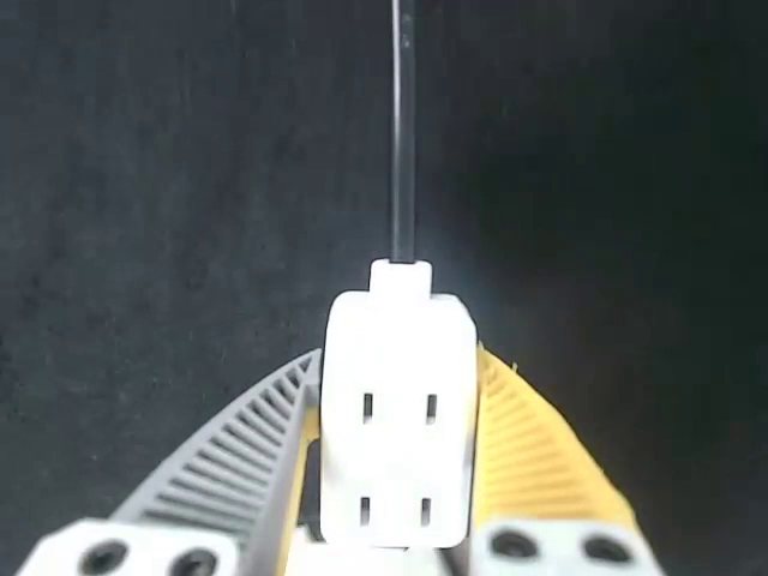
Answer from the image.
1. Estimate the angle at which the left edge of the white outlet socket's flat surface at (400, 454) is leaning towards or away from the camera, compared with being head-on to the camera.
towards by 2°
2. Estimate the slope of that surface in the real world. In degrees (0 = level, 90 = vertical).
8°
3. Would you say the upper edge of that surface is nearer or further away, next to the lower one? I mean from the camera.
nearer
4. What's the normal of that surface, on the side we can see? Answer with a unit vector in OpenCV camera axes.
x=0.01, y=0.19, z=-0.98
